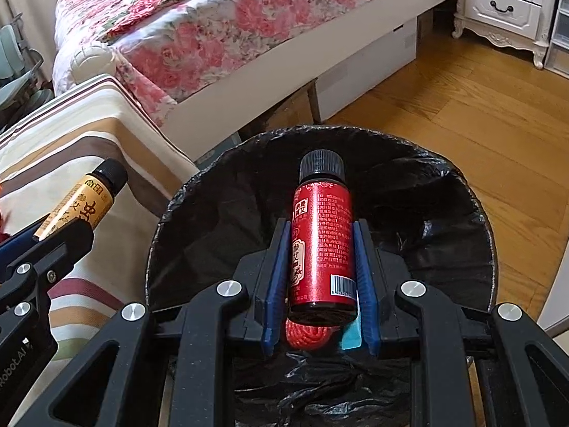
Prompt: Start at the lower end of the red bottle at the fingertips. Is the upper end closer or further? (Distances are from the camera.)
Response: further

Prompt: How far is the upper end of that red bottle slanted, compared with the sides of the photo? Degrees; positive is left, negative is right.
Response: 1

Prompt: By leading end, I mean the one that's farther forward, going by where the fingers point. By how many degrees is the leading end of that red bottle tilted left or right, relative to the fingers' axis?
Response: 1° left

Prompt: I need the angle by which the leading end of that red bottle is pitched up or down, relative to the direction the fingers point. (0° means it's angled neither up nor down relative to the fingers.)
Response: 30° up

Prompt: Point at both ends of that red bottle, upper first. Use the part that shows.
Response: (x=319, y=149) and (x=323, y=326)

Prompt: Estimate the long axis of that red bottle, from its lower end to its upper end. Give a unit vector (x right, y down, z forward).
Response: (0.06, -0.83, 0.55)

